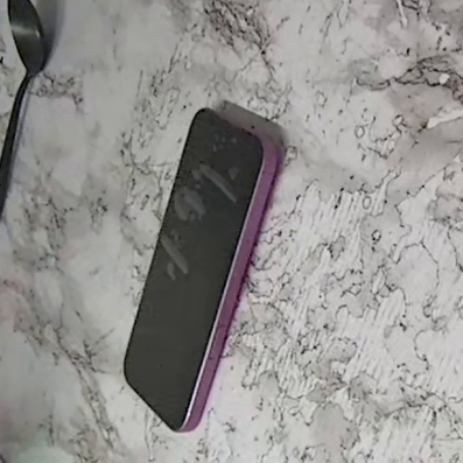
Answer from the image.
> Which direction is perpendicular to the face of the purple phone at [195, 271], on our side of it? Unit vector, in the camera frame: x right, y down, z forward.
x=-0.81, y=-0.15, z=-0.57
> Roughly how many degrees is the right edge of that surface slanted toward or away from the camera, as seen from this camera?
57 deg toward
